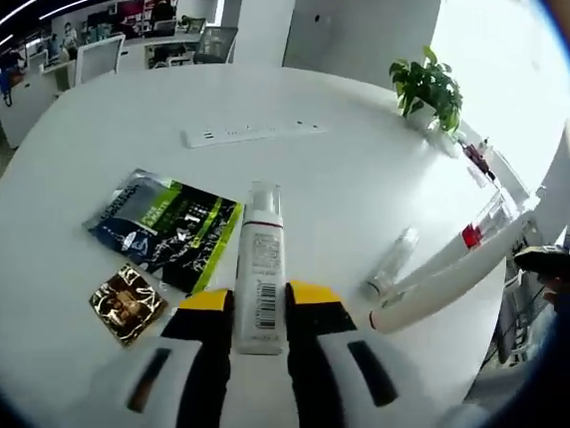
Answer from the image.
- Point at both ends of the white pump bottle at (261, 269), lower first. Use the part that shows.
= (258, 354) and (263, 182)
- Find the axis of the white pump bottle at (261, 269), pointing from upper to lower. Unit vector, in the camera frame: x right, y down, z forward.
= (0.06, 0.74, -0.67)
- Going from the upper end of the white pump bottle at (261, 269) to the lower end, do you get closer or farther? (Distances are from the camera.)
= closer
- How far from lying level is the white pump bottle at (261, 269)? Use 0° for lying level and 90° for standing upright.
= 3°
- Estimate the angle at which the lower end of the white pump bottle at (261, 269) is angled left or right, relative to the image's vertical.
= 2° left
